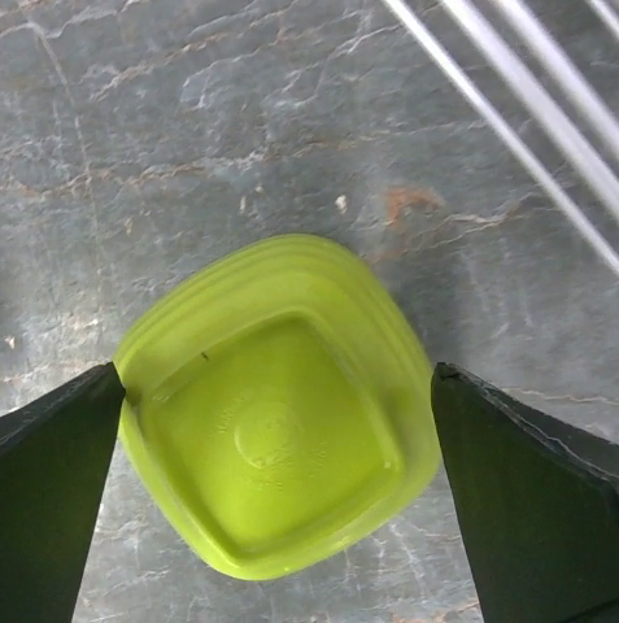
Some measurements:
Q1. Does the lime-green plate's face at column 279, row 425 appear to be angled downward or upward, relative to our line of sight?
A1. down

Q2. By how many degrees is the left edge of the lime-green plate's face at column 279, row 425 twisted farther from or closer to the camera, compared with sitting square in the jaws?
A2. closer by 5 degrees

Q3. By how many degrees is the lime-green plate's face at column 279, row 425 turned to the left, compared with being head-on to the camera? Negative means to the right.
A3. -5

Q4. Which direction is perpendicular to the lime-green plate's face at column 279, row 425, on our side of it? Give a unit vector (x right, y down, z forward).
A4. x=0.13, y=0.11, z=-0.99

